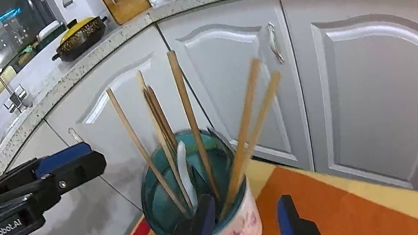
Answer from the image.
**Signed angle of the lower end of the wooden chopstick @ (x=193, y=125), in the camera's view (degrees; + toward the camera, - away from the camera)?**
-12

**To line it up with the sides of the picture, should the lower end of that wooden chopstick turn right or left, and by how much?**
Turn it left by 18 degrees.

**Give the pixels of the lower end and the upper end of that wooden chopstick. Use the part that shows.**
(x=218, y=198) and (x=171, y=51)

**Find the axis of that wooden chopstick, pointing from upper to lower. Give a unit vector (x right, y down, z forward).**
x=0.29, y=0.94, z=0.17

